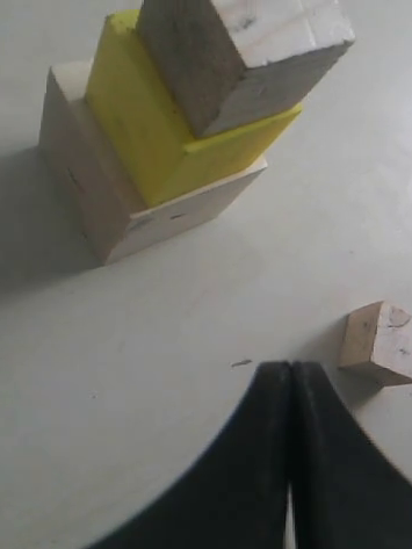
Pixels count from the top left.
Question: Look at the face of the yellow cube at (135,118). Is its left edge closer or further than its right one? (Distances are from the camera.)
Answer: Further

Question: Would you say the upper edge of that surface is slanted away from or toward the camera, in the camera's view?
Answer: Toward

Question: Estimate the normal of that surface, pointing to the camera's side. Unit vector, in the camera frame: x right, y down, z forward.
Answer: (-0.80, 0.43, -0.42)

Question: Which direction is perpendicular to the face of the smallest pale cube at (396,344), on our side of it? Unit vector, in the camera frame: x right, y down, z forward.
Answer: (0.32, -0.23, -0.92)

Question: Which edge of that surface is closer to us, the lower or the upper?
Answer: Lower

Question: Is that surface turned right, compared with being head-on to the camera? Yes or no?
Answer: Yes

